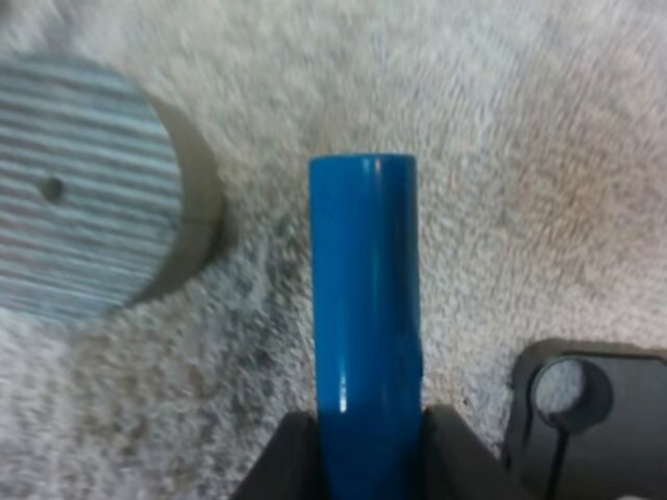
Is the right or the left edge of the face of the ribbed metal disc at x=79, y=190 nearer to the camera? Right.
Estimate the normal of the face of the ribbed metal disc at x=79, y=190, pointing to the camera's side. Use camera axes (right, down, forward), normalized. x=-0.07, y=0.09, z=-0.99
